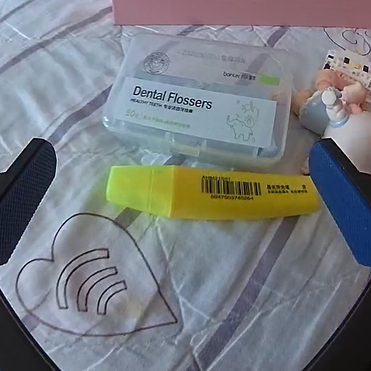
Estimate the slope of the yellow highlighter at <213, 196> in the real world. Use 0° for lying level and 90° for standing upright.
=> 4°.
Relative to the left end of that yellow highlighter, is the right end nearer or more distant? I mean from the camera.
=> More distant.
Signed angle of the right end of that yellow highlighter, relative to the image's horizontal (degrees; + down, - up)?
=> 3
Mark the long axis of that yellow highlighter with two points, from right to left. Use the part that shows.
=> <321, 196> and <106, 183>
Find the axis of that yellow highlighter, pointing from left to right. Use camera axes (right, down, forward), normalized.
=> x=0.99, y=0.10, z=0.12
